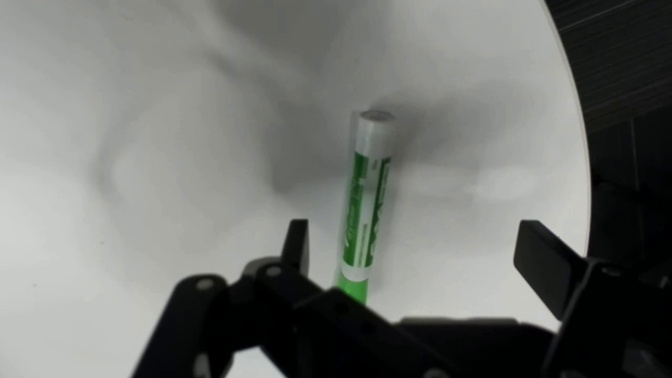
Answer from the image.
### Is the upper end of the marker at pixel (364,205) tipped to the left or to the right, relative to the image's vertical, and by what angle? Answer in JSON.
{"direction": "right", "degrees": 9}

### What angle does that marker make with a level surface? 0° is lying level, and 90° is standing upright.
9 degrees

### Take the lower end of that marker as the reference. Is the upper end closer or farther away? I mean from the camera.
Closer

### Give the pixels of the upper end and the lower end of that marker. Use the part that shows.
(378,110) and (349,301)

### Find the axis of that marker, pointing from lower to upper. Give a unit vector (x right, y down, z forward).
x=0.12, y=-0.95, z=-0.29

